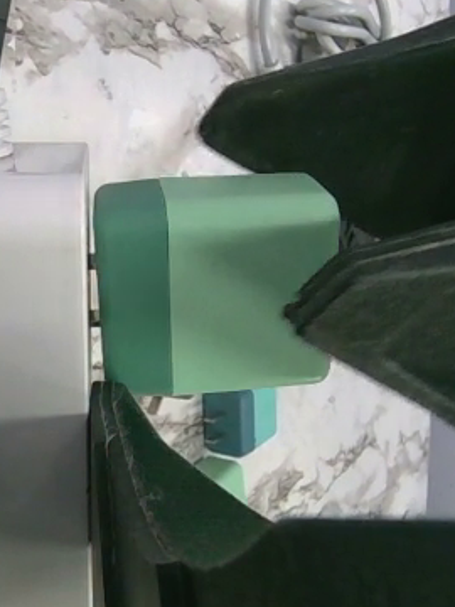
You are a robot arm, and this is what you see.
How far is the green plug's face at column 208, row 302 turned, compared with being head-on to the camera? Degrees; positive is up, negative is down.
-22
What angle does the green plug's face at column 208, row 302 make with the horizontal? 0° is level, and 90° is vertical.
50 degrees.
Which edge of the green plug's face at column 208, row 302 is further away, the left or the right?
The right edge.
